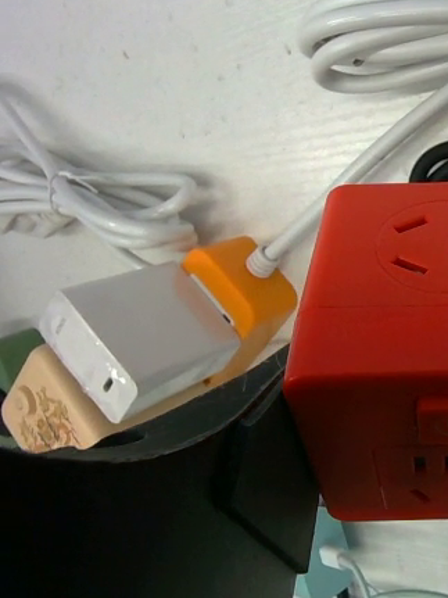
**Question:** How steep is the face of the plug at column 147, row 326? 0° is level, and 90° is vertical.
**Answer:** 90 deg

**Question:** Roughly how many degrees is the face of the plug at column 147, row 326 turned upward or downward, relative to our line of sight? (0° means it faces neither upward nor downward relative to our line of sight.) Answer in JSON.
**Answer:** {"direction": "up", "degrees": 38}

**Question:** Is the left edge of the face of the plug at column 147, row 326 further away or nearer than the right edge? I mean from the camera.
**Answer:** nearer

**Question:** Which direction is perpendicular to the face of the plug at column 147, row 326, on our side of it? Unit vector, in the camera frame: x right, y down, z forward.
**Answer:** [0.40, -0.61, -0.68]

